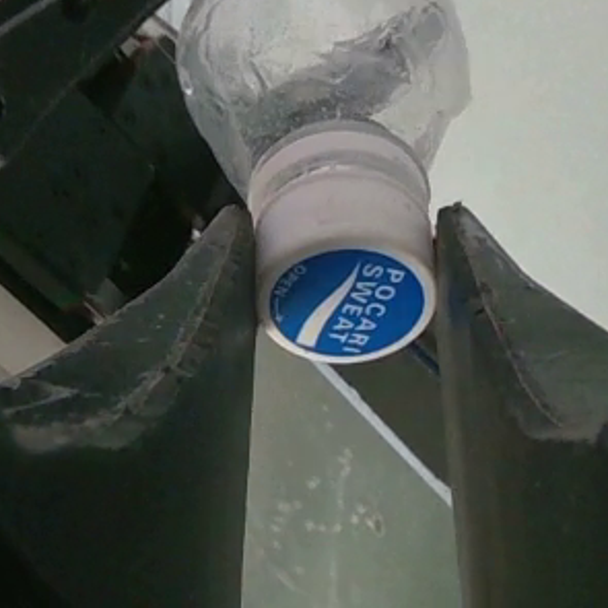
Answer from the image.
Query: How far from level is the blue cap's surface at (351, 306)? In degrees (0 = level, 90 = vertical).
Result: 54 degrees
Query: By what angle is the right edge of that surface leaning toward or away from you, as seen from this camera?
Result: 4 degrees away from me
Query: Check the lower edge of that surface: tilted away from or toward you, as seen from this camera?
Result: Away from me
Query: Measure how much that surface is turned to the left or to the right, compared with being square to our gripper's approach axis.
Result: 3 degrees to the right
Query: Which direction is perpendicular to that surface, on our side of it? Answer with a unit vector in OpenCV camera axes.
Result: [0.00, 0.68, -0.73]
